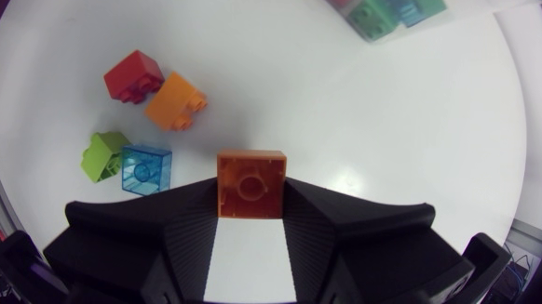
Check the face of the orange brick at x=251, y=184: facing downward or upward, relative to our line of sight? down
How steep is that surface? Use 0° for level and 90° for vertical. 3°
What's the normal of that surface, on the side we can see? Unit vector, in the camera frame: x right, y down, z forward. (0.06, 0.11, -0.99)
